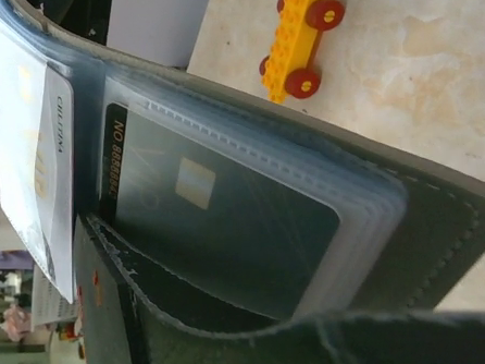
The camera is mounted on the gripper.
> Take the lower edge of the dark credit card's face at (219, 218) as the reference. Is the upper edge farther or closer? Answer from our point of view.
Closer
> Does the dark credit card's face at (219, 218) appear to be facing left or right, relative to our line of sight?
Left
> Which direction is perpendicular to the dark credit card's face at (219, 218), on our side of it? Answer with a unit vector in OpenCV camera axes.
[-0.52, 0.37, -0.77]
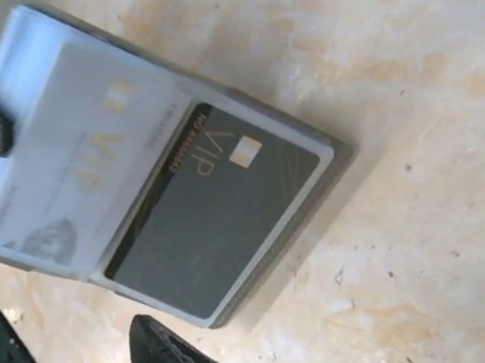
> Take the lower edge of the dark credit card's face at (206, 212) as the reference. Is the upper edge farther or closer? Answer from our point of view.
Closer
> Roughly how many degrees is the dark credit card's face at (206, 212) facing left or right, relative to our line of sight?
Right by 14 deg
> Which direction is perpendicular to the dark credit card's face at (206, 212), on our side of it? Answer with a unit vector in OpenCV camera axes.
[0.28, 0.33, -0.90]
